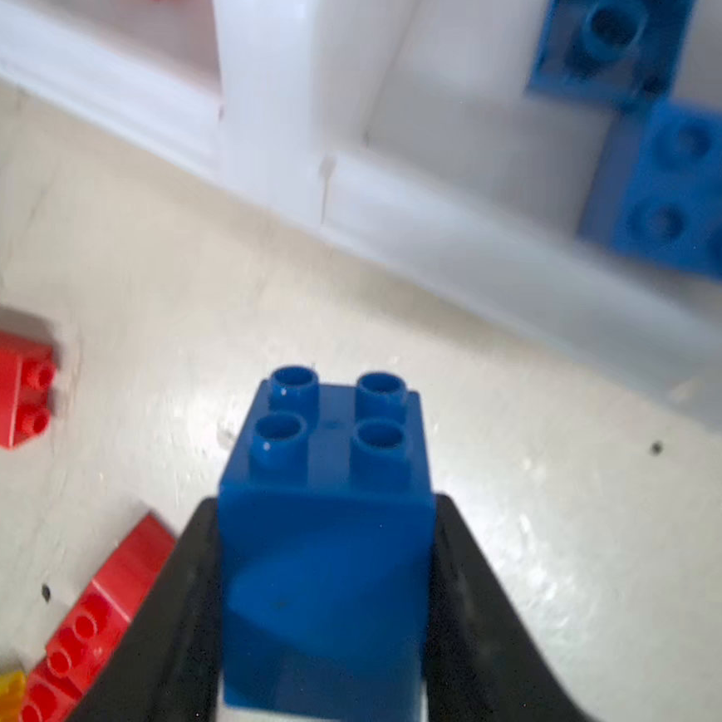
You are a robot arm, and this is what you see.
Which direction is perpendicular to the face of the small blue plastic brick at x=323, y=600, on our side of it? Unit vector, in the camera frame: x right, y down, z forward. x=0.00, y=0.35, z=-0.94
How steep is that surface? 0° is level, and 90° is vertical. 12 degrees
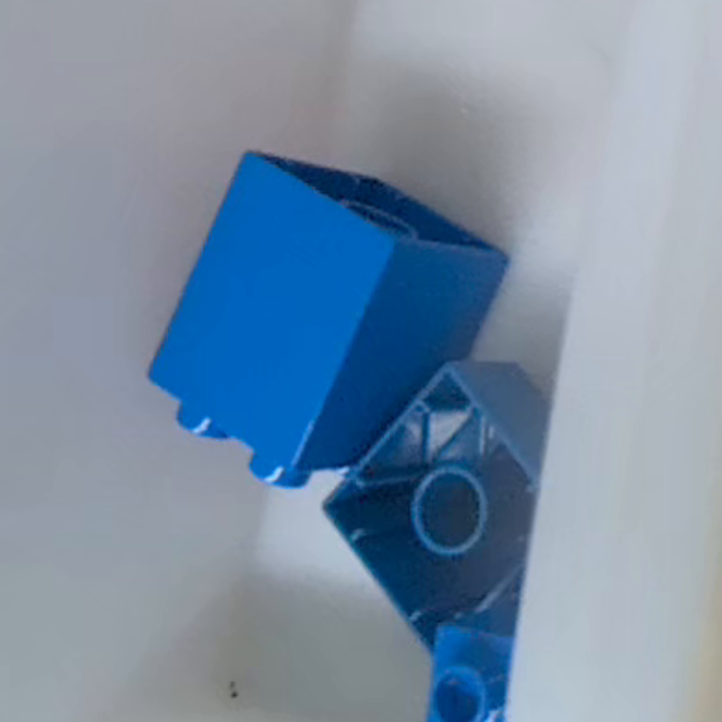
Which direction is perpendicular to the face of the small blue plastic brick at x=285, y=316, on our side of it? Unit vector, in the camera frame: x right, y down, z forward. x=-0.61, y=-0.02, z=-0.80
